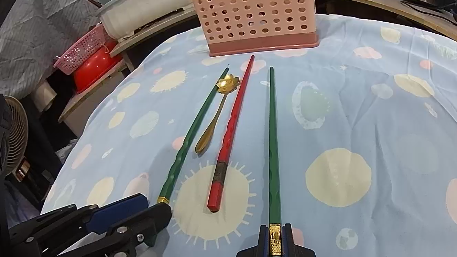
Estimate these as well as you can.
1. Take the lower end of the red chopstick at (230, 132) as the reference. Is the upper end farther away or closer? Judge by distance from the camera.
farther away
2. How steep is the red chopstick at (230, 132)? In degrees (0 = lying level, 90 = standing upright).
1°
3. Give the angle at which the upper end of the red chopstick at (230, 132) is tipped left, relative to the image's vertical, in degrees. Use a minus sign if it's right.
-15
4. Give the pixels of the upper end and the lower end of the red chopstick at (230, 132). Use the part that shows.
(253, 54) and (212, 212)
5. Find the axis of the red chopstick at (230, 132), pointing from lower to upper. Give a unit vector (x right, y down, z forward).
x=0.18, y=-0.67, z=0.72
